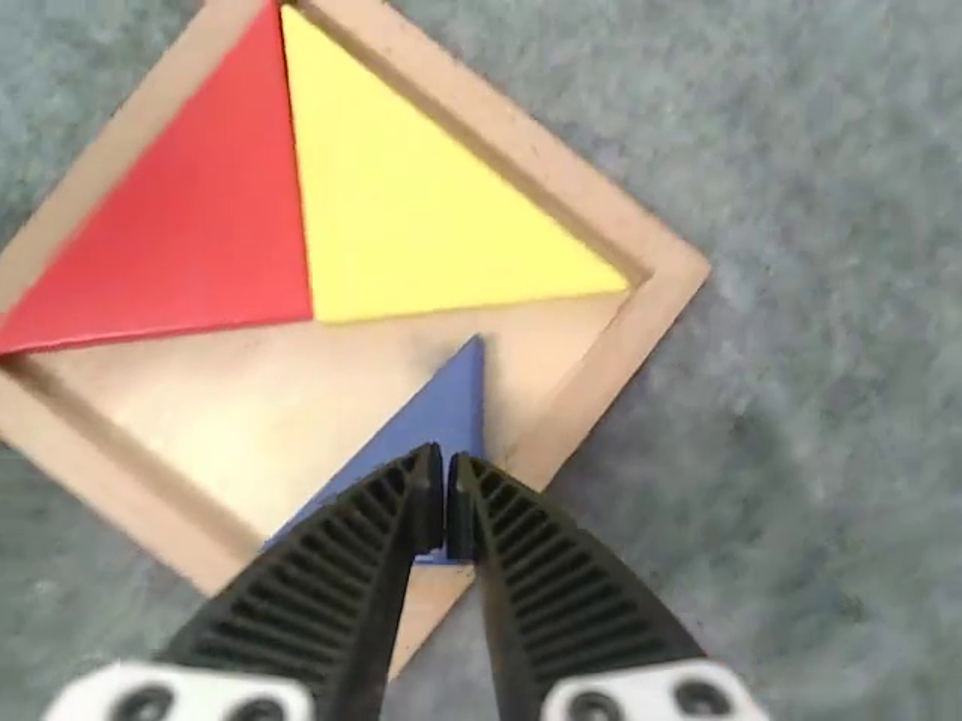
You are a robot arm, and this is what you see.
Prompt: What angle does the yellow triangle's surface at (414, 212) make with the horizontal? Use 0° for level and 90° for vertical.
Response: 1°

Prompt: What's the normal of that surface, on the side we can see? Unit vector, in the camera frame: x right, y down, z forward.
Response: [0.06, -0.01, -1.00]

